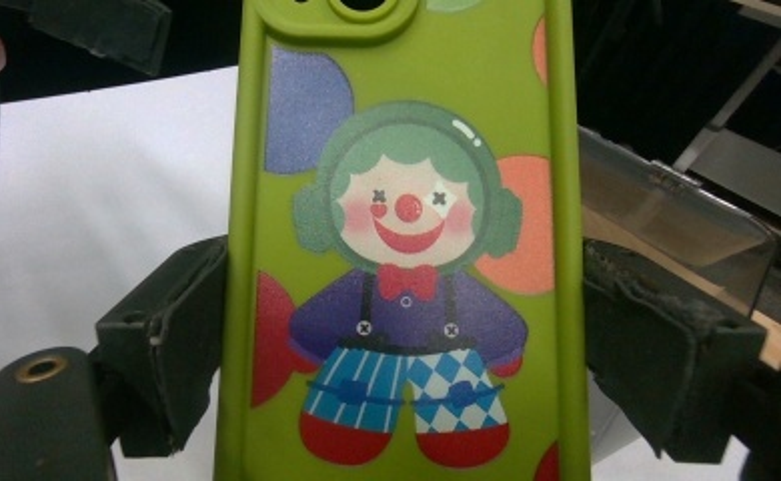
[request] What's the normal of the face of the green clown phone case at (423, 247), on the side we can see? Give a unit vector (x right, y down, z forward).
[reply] [0.03, -0.11, -0.99]
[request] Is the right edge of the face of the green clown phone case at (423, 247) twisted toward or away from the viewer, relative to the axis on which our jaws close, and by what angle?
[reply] toward by 3°
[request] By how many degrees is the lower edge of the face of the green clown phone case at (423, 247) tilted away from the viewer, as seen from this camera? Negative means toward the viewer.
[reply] -6
